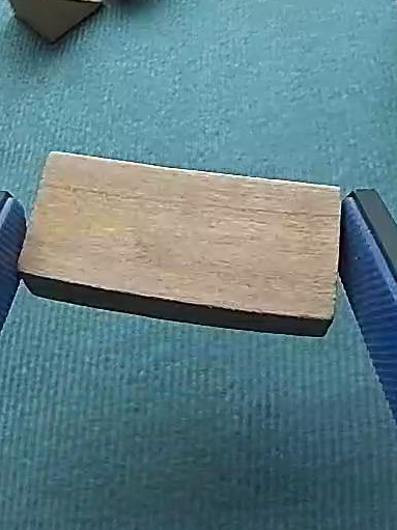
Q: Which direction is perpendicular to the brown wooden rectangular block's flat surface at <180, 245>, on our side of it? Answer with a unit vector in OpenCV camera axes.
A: [-0.03, -0.30, -0.95]
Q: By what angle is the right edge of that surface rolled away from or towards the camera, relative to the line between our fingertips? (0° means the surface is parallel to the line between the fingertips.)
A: 3° towards the camera
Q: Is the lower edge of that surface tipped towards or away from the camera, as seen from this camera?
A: Towards the camera
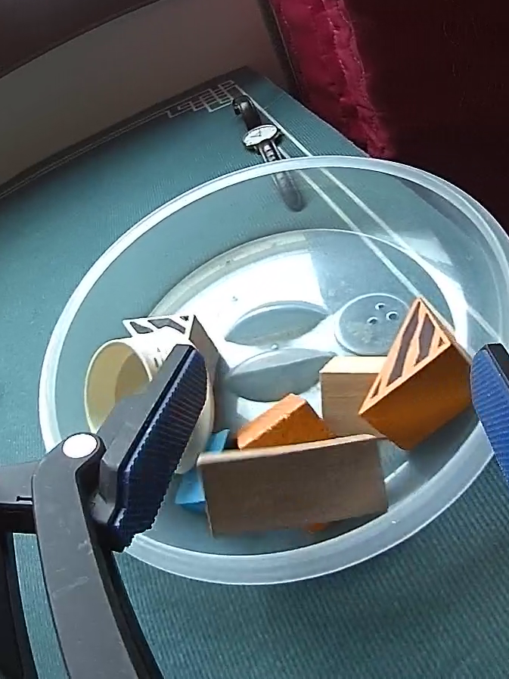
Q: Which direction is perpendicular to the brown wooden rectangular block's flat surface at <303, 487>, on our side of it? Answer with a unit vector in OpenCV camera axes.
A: [-0.03, -0.10, -0.99]
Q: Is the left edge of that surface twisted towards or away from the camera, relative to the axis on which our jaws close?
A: Towards the camera
